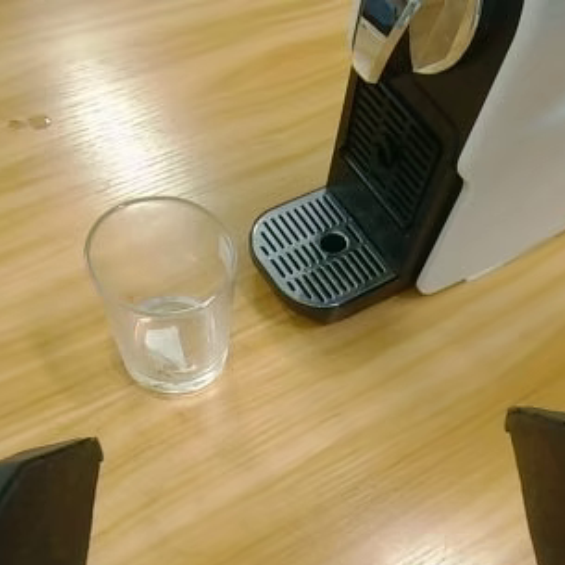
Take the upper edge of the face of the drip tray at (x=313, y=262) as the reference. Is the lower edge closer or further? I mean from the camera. Closer
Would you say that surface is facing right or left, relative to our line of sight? Right
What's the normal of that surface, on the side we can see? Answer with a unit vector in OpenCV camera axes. x=0.12, y=-0.62, z=-0.78
